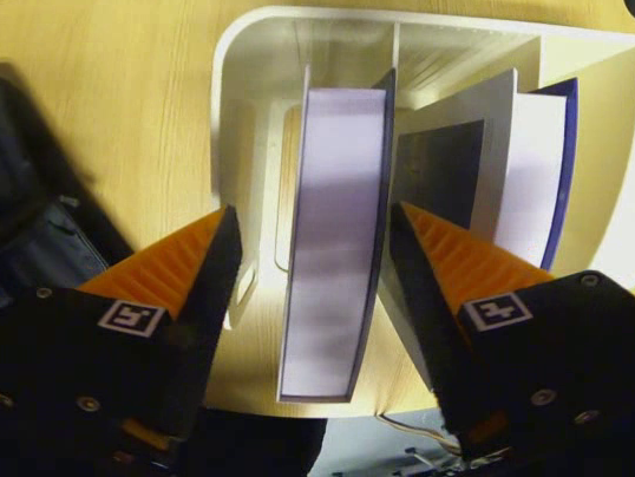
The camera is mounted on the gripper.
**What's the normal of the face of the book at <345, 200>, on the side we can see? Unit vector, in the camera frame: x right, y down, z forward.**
(0.08, 0.30, -0.95)

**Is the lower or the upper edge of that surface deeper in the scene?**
the lower edge

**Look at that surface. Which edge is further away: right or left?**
the right edge

